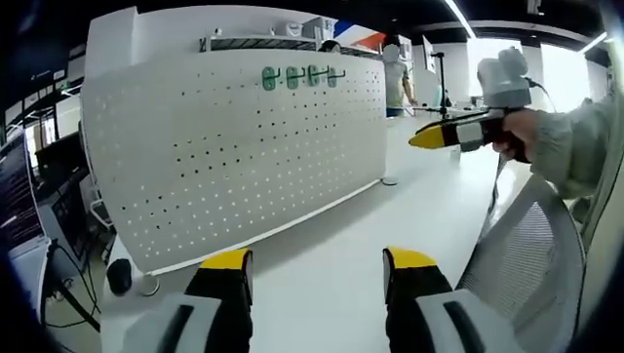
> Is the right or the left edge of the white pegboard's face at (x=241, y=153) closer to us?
The left edge
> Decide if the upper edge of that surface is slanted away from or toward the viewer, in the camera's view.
Toward the viewer
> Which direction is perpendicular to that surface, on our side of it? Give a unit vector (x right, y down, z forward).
(0.60, 0.27, -0.75)
